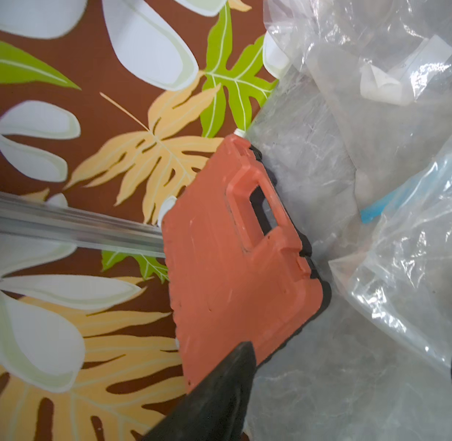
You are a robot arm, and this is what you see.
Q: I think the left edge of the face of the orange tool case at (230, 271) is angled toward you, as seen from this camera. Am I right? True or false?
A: false
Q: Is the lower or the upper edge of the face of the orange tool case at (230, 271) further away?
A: upper
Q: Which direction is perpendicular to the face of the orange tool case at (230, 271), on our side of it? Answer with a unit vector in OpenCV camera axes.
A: [-0.81, -0.25, -0.54]
